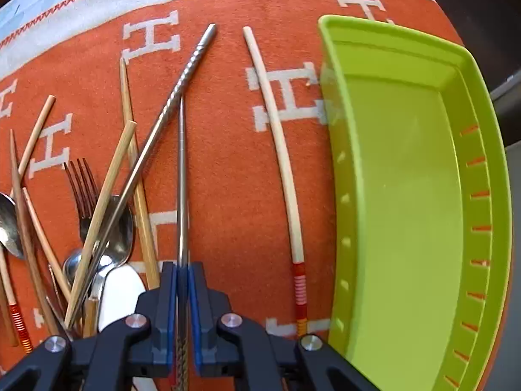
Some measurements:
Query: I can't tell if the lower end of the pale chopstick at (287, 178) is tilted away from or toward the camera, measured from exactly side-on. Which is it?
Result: toward the camera
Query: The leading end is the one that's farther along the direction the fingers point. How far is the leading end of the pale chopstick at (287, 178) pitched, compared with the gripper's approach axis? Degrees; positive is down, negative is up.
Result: -67
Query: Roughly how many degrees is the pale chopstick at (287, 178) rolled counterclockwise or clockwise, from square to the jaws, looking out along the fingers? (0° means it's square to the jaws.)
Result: 7 degrees counterclockwise
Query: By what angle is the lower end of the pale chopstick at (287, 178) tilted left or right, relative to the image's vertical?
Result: 10 degrees right
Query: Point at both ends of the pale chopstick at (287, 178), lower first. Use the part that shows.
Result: (301, 336) and (245, 26)
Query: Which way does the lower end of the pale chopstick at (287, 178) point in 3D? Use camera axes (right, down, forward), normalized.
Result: (0.15, 0.98, -0.12)
